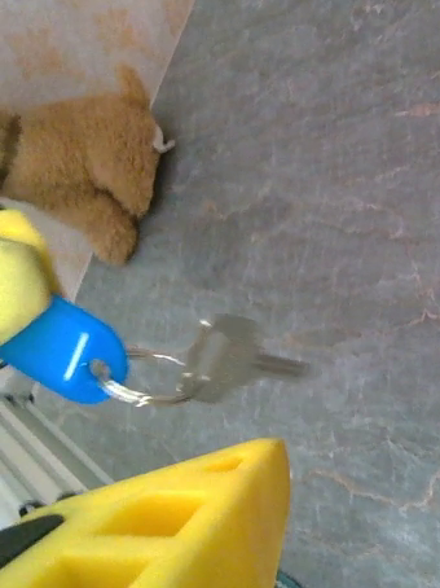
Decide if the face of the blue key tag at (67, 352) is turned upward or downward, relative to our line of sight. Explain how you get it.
Normal (right, down, forward): (-0.37, 0.28, -0.88)
Result: Down
